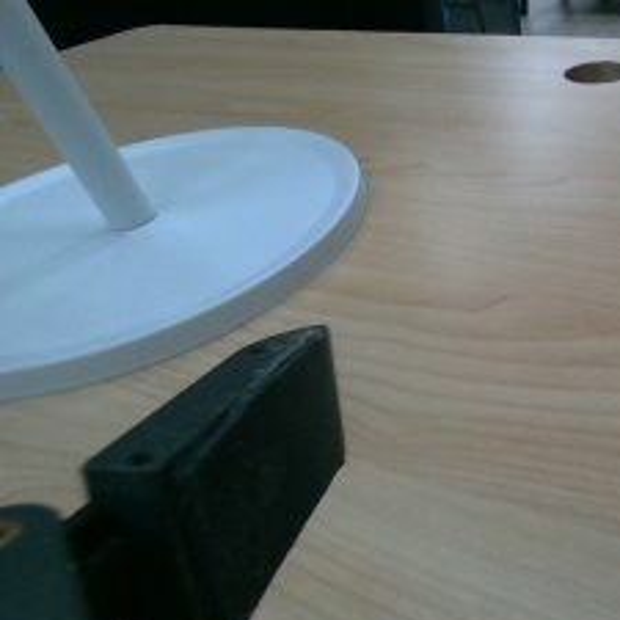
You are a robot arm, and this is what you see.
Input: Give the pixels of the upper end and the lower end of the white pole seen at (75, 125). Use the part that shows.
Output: (4, 1) and (132, 228)
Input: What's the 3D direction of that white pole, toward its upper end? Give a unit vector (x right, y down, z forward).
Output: [-0.26, -0.80, -0.54]
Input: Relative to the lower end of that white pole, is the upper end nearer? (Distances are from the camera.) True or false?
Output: True
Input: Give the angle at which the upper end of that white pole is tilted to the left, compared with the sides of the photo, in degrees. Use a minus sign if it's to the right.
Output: 29
